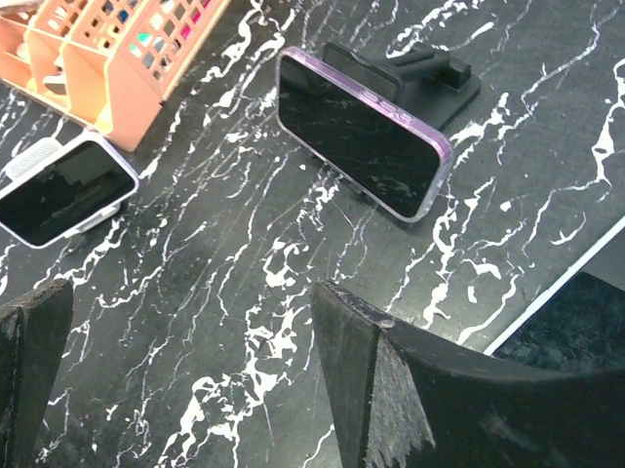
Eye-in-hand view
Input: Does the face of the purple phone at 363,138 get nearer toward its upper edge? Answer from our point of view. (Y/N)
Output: Y
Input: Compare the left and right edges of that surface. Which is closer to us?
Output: right
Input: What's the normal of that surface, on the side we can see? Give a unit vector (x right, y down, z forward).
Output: [-0.73, 0.52, -0.45]
